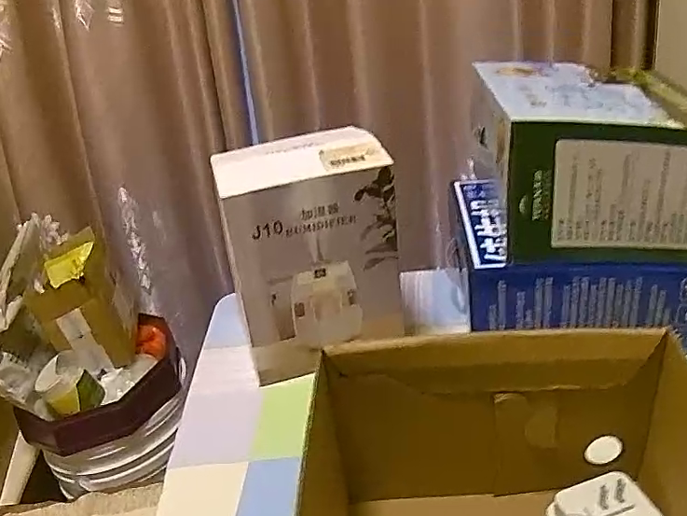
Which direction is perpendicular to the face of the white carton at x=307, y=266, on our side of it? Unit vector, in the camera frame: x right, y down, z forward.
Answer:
[0.22, 0.39, -0.90]
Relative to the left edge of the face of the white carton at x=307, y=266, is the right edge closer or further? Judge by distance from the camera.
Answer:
Further
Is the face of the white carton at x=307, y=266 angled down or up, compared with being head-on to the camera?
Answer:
Down
